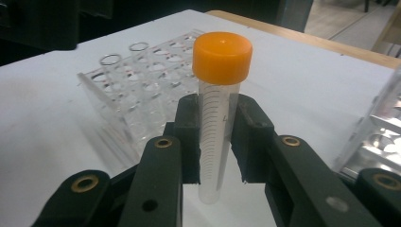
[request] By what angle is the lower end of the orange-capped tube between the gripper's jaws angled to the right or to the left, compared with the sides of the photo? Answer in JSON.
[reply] {"direction": "left", "degrees": 4}
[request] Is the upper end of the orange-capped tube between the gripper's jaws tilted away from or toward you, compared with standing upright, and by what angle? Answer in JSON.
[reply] {"direction": "away", "degrees": 4}
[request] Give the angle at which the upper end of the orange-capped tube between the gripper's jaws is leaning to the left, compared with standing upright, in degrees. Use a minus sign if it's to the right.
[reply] -2
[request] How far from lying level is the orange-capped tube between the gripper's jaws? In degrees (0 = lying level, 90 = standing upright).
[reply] 85°
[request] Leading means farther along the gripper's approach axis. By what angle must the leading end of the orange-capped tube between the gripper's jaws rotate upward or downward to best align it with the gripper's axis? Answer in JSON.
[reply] {"turn": "up", "degrees": 69}
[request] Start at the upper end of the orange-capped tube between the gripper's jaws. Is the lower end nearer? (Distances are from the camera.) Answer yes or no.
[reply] no
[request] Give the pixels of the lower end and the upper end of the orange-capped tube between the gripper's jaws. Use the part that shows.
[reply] column 210, row 204 and column 223, row 32
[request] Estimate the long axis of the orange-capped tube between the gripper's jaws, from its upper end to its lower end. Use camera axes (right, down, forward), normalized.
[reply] [-0.01, 0.78, 0.63]
